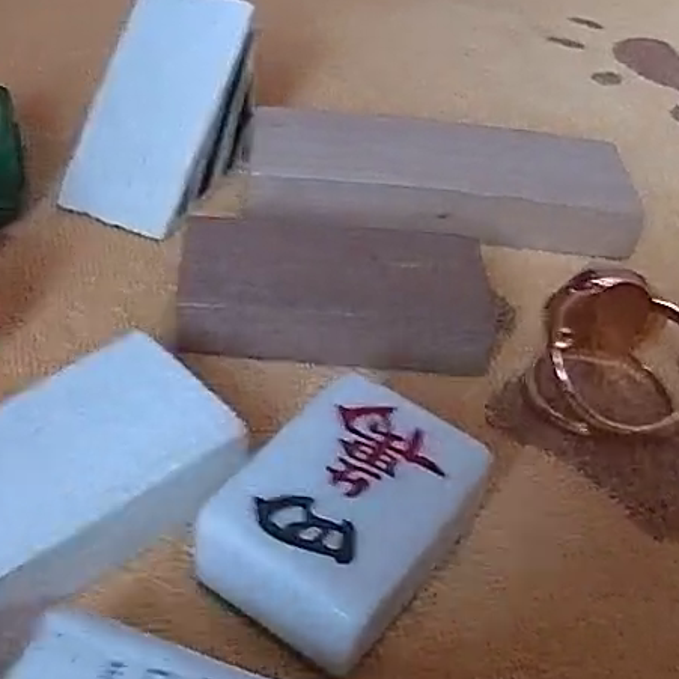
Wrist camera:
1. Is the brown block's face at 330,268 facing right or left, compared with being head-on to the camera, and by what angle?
Right by 6°.
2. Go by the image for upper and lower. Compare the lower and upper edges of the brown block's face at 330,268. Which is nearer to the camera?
The lower edge.
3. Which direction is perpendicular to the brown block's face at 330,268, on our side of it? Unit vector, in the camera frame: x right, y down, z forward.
[0.09, -0.69, -0.72]
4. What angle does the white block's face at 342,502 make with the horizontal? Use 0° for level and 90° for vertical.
1°.
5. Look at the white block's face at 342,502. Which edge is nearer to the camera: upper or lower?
The lower edge.
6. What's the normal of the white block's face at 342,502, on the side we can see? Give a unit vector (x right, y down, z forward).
[0.11, -0.72, -0.69]
